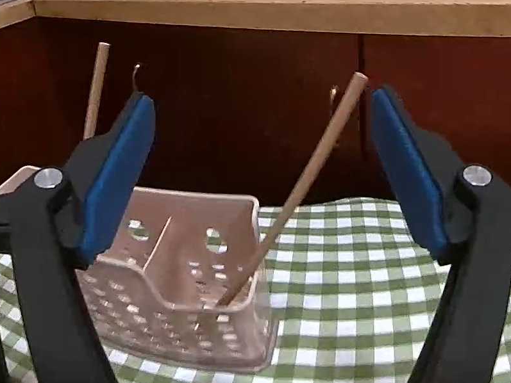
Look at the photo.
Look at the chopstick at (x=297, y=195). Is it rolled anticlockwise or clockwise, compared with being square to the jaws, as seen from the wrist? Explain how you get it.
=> Ends: upper (x=363, y=74); lower (x=221, y=308)
Axis, lower to upper (right, down, forward): [0.41, -0.76, -0.51]
Fingers: [0.01, -0.68, 0.73]
Result: clockwise
